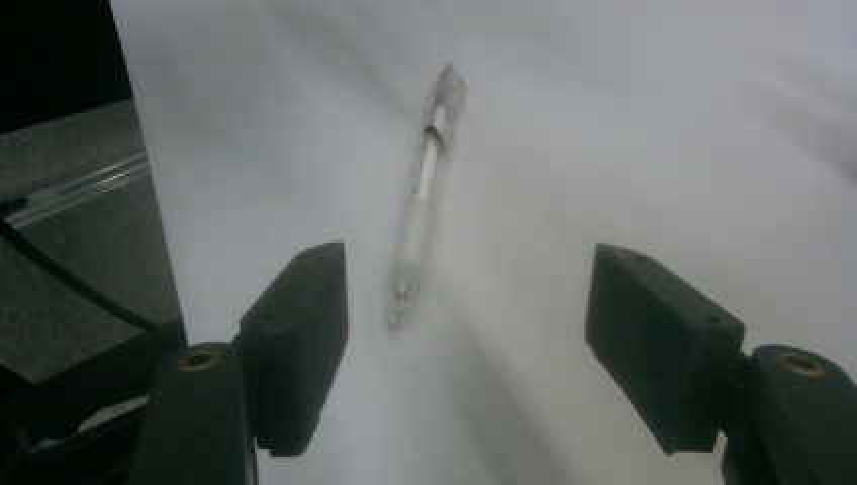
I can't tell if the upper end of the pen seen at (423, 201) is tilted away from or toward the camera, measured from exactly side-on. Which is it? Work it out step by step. Ends: upper (454, 64); lower (394, 331)
Axis, lower to upper (right, down, forward): (0.17, -0.84, 0.52)
Result: Away.
